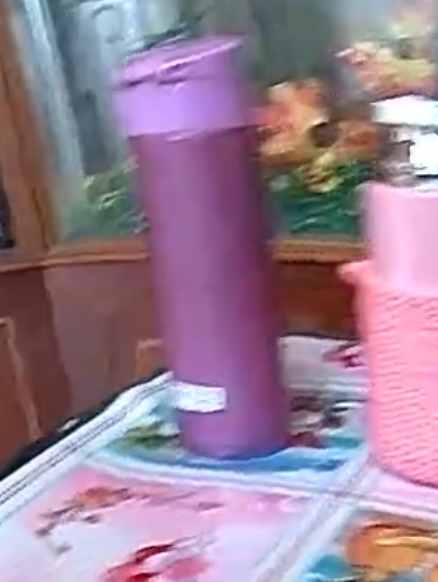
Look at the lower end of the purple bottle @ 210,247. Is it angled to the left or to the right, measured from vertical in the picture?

Right

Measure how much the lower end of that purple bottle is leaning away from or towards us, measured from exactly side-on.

8° away

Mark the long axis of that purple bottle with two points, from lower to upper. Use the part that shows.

237,458 and 171,41

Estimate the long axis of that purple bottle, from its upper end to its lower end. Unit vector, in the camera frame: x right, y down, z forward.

x=0.10, y=0.98, z=0.17

